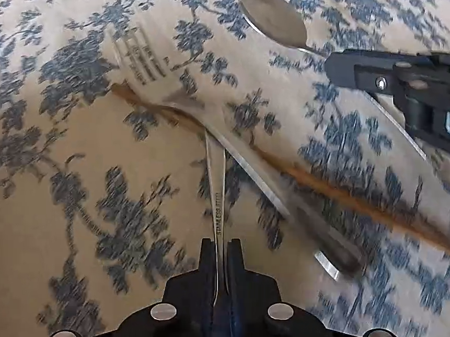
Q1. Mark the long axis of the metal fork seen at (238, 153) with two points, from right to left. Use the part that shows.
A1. (361, 272) and (112, 37)

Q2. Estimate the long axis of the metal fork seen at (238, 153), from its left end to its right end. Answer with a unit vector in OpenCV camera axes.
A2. x=0.67, y=0.66, z=-0.34

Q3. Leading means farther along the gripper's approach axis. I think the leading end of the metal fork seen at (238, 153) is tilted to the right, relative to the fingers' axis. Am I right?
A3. no

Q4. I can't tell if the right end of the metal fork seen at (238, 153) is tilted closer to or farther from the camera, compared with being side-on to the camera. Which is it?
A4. closer

